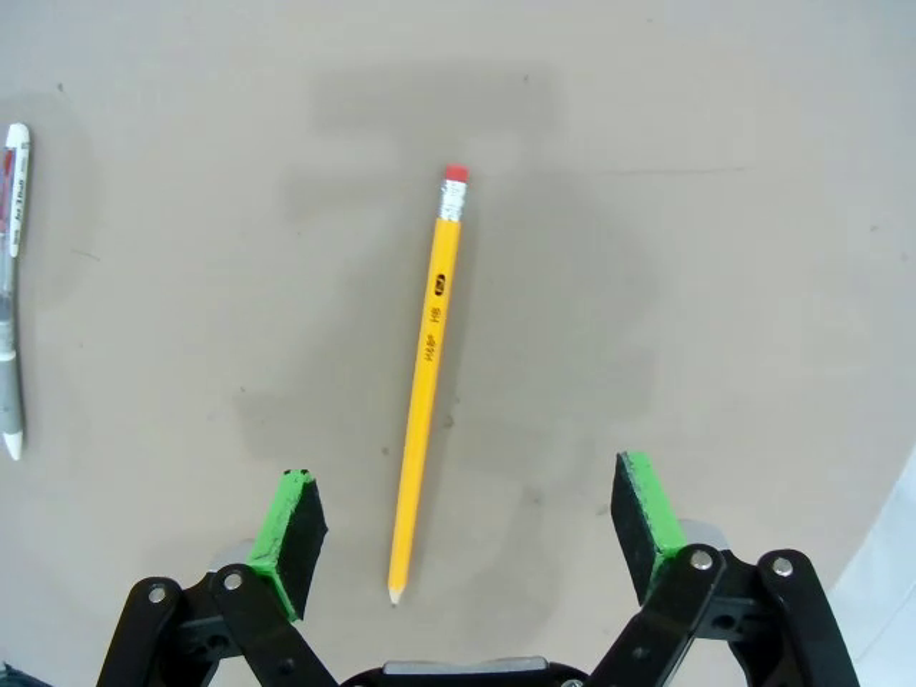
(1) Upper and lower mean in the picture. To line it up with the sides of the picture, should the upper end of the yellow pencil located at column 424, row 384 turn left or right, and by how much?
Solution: Turn it left by 8 degrees
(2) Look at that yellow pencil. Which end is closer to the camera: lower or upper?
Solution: Upper
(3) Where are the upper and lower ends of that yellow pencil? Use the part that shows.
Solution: column 458, row 165 and column 394, row 604
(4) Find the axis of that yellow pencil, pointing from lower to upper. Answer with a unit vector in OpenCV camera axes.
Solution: x=0.16, y=-0.94, z=-0.32
